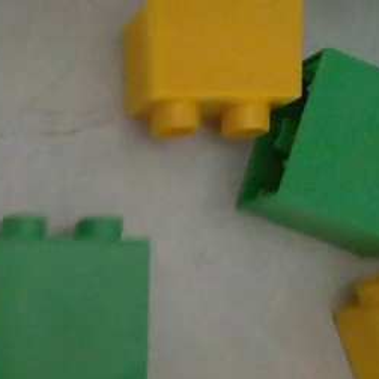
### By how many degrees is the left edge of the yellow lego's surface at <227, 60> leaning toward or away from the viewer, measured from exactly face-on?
30° toward the viewer

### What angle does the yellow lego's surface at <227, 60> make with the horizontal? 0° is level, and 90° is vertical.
3°

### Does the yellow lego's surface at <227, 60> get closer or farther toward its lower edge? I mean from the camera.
closer

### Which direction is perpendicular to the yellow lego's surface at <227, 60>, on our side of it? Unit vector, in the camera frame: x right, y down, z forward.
x=0.45, y=-0.14, z=-0.88

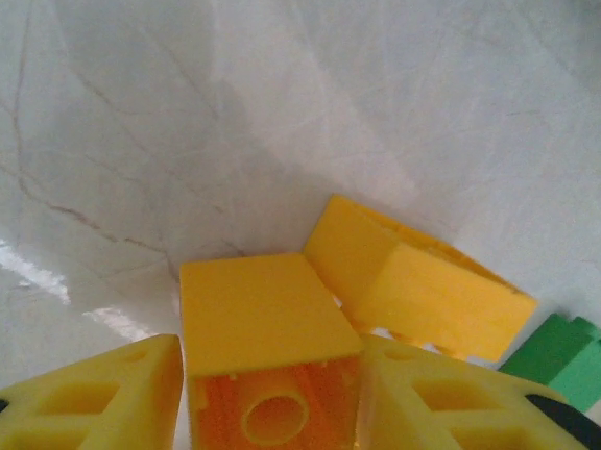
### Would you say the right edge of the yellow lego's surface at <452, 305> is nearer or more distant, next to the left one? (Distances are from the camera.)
more distant

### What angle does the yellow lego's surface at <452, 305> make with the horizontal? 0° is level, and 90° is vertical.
3°

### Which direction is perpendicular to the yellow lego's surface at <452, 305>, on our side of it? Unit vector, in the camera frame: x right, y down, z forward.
x=0.33, y=0.34, z=-0.88

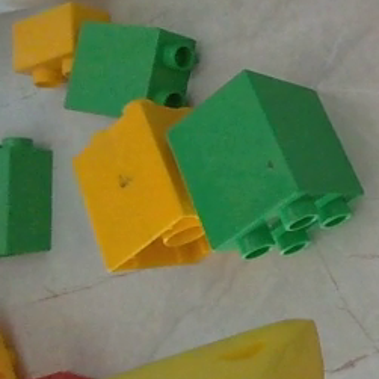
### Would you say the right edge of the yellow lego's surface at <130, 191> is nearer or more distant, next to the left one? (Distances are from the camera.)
nearer

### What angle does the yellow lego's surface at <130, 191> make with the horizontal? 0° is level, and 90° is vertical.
0°

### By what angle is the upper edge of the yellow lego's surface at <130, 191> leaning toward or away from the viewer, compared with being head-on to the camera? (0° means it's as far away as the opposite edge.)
5° away from the viewer

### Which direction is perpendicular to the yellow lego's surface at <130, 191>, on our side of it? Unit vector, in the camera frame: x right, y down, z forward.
x=-0.72, y=-0.05, z=-0.69

